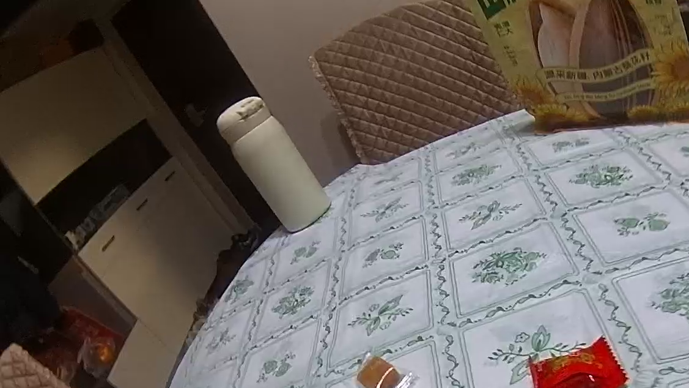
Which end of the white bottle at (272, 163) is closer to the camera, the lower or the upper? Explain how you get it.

Ends: upper (235, 103); lower (311, 223)
Axis, lower to upper (right, down, forward): x=-0.49, y=-0.82, z=-0.30
Result: the upper end

